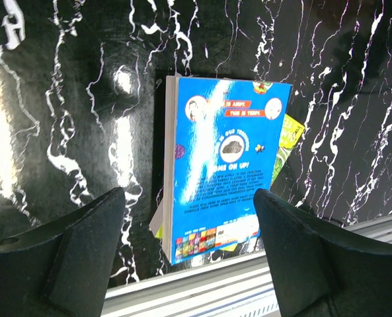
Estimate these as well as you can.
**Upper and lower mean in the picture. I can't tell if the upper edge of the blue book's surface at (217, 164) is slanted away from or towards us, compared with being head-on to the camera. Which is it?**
towards us

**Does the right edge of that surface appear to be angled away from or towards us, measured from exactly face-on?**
away from us

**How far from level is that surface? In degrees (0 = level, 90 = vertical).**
1 deg

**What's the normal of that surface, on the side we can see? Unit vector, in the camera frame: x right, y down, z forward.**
(0.44, 0.34, -0.83)

